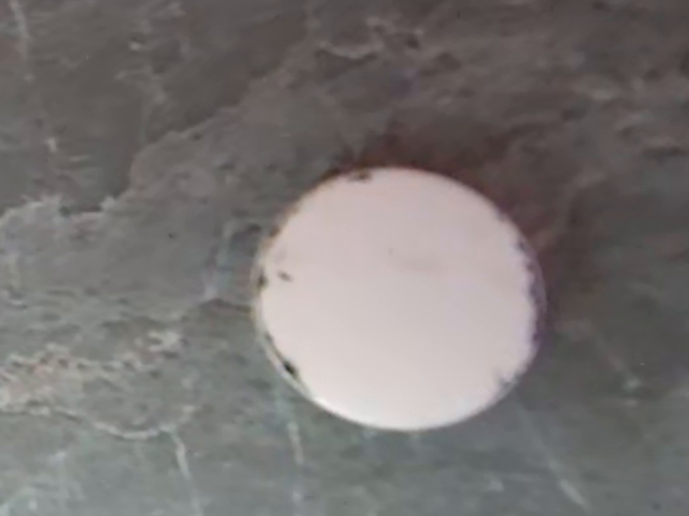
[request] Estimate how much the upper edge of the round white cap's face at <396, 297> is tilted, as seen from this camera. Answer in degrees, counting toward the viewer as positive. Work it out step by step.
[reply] Normal (right, down, forward): [0.03, 0.00, -1.00]
Result: 2
